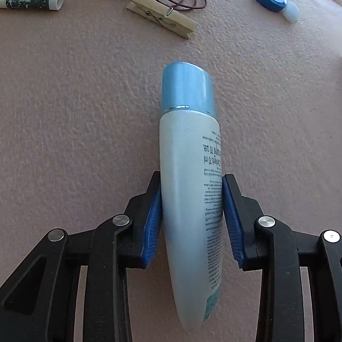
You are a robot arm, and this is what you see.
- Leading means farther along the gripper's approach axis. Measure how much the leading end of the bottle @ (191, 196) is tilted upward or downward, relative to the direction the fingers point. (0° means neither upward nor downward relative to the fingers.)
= upward by 60 deg
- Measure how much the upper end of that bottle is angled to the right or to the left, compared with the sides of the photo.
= to the left by 2 deg
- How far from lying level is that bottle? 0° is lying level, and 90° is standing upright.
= 4 deg
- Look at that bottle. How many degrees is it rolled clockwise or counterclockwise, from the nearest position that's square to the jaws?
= counterclockwise by 3 deg
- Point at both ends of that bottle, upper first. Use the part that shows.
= (187, 61) and (197, 328)
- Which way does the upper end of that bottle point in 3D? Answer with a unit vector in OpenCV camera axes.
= (-0.02, -1.00, 0.04)
